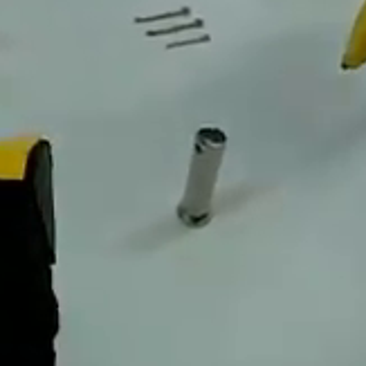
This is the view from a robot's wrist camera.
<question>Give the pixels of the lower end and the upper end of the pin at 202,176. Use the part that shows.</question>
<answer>191,226 and 213,127</answer>
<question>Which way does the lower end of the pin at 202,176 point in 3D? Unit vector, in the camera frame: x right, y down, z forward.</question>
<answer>(-0.12, 0.60, 0.79)</answer>
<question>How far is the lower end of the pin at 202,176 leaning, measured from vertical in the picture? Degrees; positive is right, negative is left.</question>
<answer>-13</answer>
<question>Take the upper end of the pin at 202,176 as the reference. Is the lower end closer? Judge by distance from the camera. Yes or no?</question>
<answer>No</answer>
